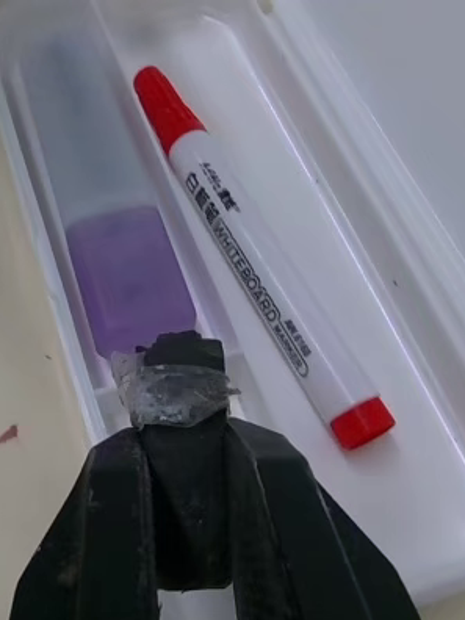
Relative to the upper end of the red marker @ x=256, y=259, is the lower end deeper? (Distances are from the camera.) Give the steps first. Ends: lower x=367, y=442; upper x=141, y=71
Axis, upper to lower (right, down, forward): (0.47, 0.82, -0.33)
Result: No
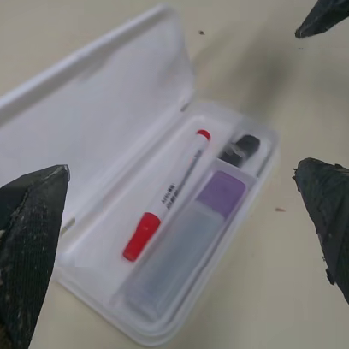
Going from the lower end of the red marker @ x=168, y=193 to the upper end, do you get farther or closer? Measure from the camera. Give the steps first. Ends: upper x=206, y=131; lower x=128, y=259
Axis, lower to upper (right, down, forward): (0.40, -0.64, 0.66)
Result: Farther
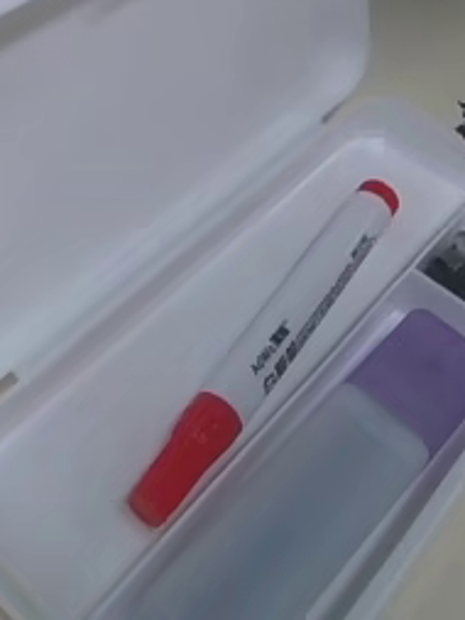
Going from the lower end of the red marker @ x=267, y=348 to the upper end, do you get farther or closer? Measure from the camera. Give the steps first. Ends: upper x=387, y=185; lower x=141, y=519
Axis, lower to upper (right, down, forward): (0.51, -0.61, 0.61)
Result: Farther
